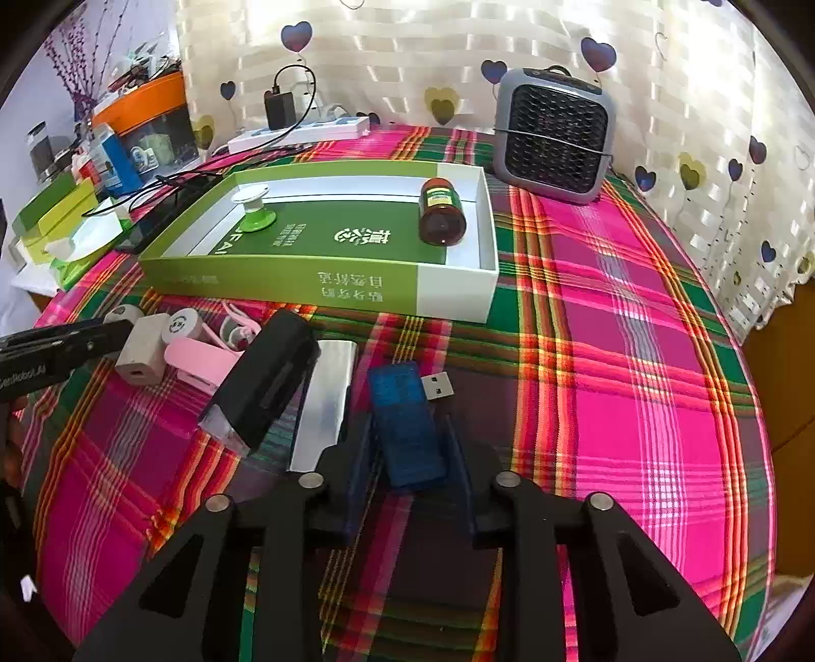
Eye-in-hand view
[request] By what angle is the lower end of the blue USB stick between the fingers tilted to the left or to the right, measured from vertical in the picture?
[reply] To the right by 13°.
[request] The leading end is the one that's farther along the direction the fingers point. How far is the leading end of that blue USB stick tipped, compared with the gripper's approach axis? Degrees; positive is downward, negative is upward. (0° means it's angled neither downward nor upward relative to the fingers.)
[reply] -39
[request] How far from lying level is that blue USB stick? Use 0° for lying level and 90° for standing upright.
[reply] 2°.
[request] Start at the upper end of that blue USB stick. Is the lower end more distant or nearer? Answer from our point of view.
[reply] Nearer.
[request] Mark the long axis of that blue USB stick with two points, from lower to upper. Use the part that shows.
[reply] column 419, row 489 and column 390, row 364
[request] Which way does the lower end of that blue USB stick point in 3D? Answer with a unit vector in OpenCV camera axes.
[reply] x=0.22, y=0.77, z=-0.61
